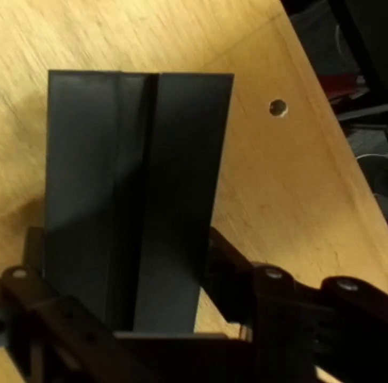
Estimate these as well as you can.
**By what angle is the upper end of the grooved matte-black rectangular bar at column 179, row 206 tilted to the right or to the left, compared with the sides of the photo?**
7° to the right

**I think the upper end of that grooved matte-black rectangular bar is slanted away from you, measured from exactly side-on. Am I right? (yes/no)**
No

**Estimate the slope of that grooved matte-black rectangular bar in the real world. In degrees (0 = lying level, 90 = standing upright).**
4°

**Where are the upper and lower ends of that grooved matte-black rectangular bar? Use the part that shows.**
column 196, row 73 and column 163, row 337

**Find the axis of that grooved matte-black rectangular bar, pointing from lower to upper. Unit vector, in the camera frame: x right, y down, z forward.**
(0.12, -0.96, -0.26)

